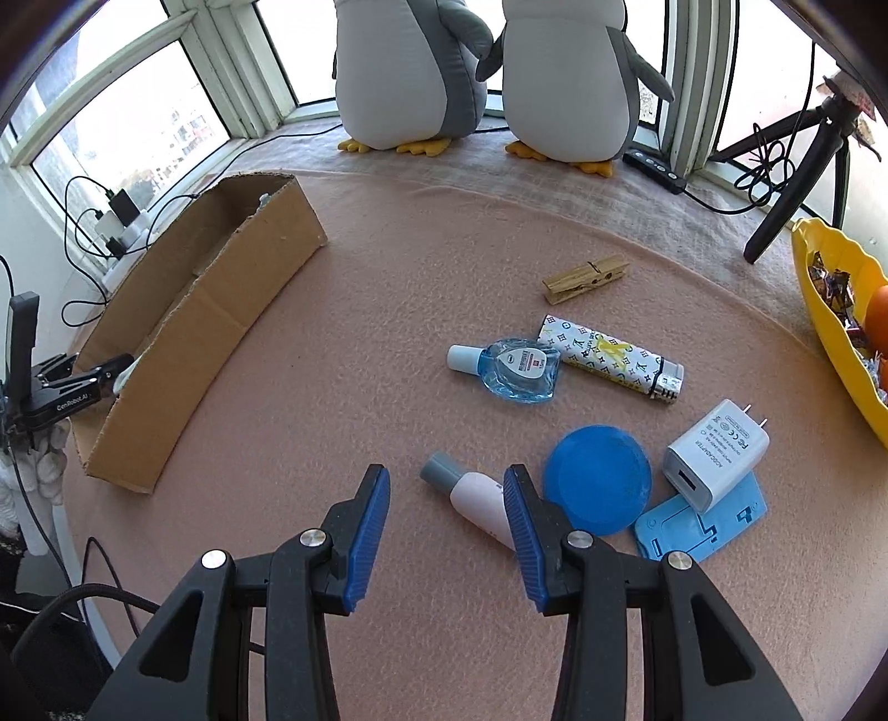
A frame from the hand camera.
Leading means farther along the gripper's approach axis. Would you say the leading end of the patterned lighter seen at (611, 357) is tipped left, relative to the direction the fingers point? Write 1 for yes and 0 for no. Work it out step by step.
Ends: left (540, 327); right (680, 390)
Axis, right to left (right, down, forward): [-0.85, -0.37, 0.37]
Fingers: [0.00, -0.18, 0.98]
Result: 1
